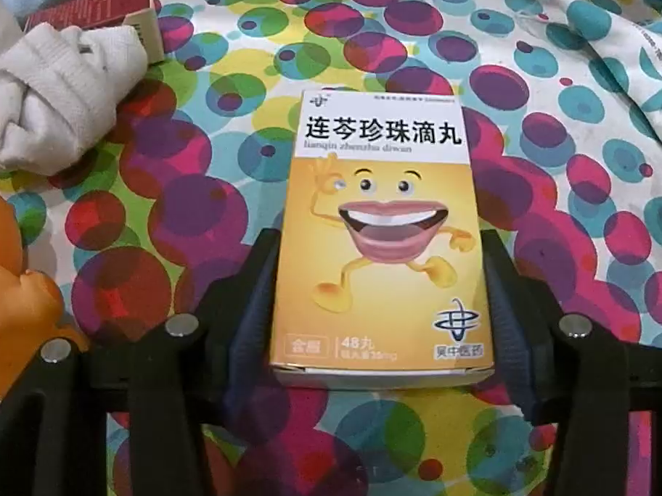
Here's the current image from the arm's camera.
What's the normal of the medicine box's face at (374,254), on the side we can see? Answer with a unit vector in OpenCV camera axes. [-0.04, -0.39, -0.92]
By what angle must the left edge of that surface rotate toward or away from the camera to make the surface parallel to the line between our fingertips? Turn it 3° away from the camera.
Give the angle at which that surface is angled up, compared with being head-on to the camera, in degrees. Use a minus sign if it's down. 22
